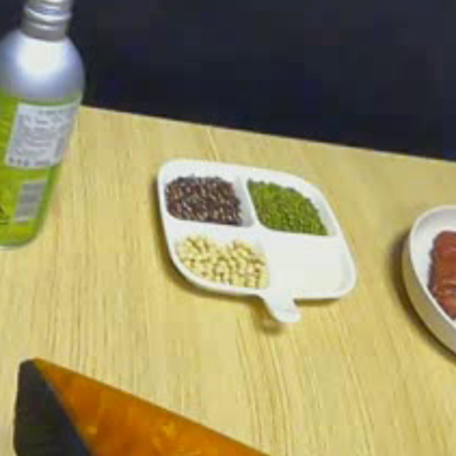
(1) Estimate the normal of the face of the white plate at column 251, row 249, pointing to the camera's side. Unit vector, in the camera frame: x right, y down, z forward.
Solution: (0.33, -0.71, -0.62)
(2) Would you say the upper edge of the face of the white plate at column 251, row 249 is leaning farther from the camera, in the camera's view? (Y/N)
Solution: Y
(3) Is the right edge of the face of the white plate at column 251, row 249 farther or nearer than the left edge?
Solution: farther
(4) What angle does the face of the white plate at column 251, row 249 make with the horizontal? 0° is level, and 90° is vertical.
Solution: 1°
